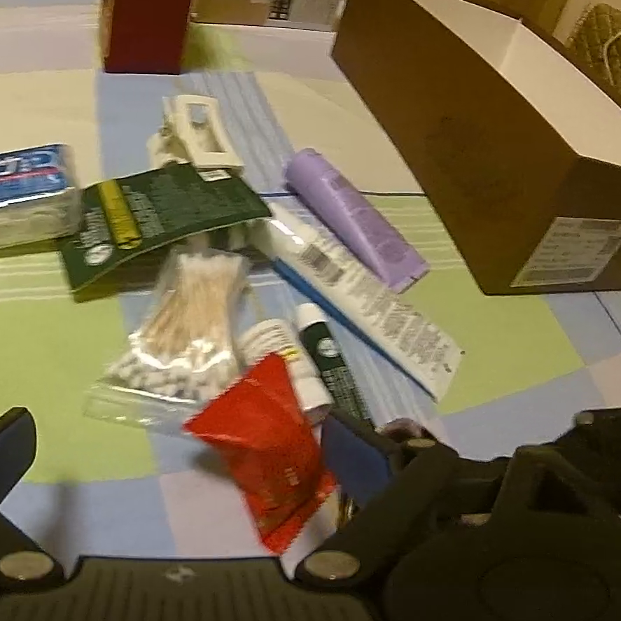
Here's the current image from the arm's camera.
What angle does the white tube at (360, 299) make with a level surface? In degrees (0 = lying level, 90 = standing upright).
8°
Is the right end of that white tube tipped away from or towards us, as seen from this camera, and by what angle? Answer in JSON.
{"direction": "away", "degrees": 4}
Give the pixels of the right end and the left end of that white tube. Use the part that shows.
(454, 382) and (262, 218)
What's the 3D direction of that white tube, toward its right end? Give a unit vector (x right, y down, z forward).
[0.77, 0.64, 0.00]
